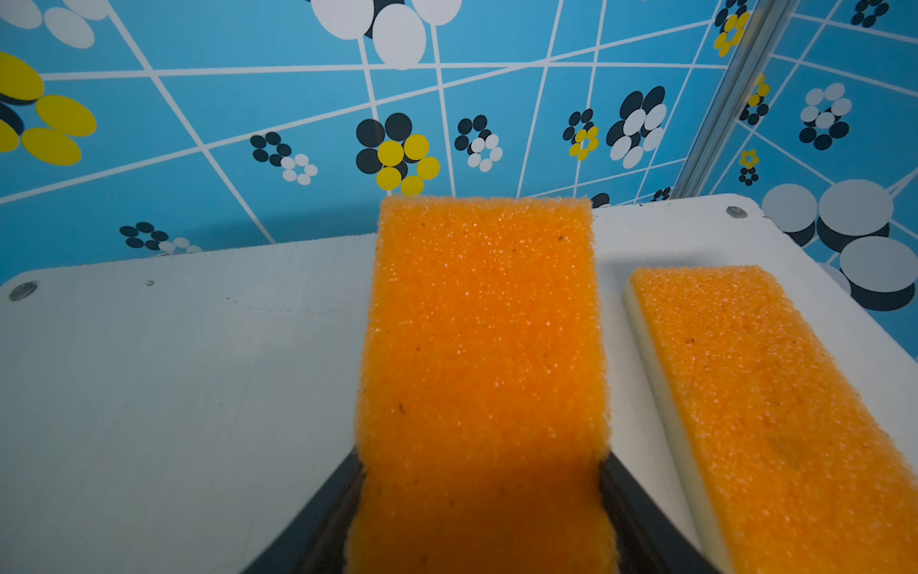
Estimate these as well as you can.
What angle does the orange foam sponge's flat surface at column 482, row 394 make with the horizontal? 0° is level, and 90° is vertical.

20°.

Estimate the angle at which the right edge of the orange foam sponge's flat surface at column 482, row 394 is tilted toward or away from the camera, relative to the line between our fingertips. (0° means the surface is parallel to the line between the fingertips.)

0°.

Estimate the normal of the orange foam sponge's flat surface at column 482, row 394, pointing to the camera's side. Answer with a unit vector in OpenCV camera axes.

[-0.04, -0.30, -0.95]

